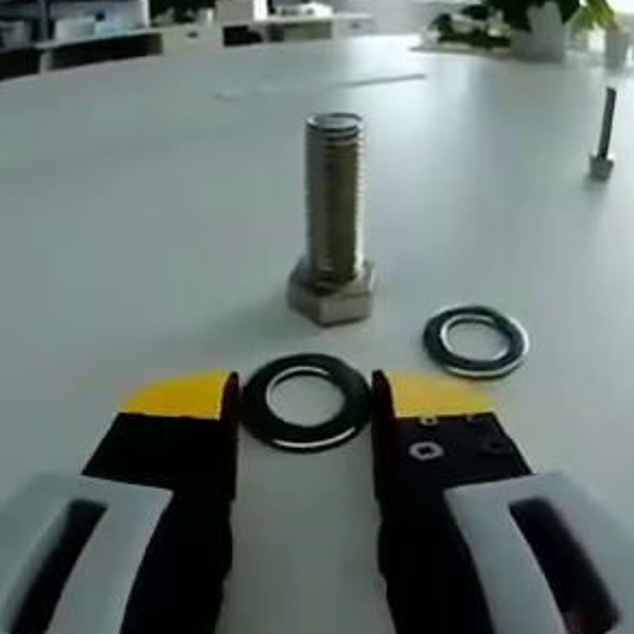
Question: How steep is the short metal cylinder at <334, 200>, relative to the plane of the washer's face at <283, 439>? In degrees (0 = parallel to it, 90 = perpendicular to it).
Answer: 84 deg

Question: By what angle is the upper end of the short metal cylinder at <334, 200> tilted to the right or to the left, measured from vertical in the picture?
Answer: to the left by 1 deg

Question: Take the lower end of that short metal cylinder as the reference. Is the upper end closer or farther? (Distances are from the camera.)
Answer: closer

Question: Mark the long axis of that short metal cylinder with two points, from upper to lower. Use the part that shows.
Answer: <332, 113> and <334, 287>

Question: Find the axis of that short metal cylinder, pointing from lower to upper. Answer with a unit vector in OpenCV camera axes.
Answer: [-0.02, -0.79, -0.61]

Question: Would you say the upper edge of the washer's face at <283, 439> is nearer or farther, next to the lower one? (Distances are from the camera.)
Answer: farther

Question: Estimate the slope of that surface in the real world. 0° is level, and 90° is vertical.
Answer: 4 deg

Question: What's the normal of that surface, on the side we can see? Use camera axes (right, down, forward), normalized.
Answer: [0.03, -0.73, -0.68]

